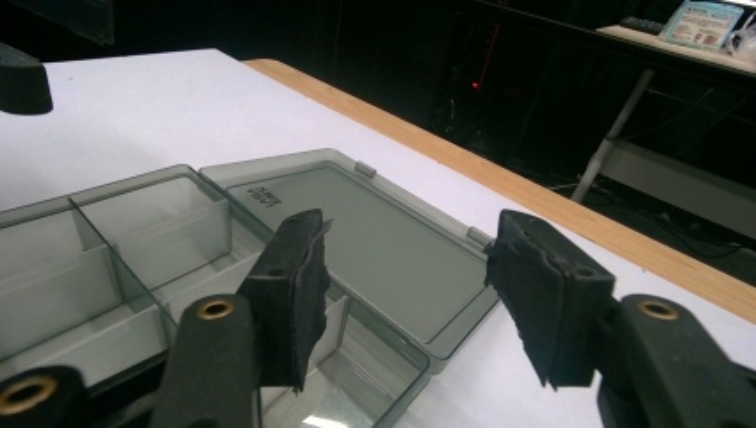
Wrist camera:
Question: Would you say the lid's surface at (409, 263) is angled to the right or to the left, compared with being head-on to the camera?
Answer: right

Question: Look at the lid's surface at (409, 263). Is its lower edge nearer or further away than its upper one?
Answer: nearer

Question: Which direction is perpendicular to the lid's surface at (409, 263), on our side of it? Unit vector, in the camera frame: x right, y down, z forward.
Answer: (0.17, -0.80, -0.58)

